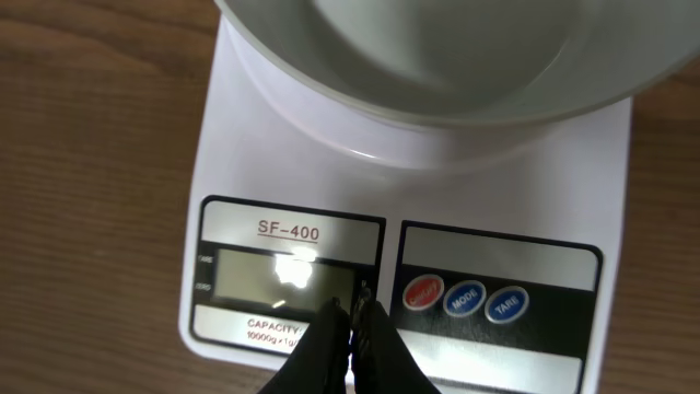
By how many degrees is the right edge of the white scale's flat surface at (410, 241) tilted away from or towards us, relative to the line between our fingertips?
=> 6° towards.
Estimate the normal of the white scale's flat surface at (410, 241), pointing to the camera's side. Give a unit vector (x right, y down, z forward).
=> [-0.11, 0.02, -0.99]
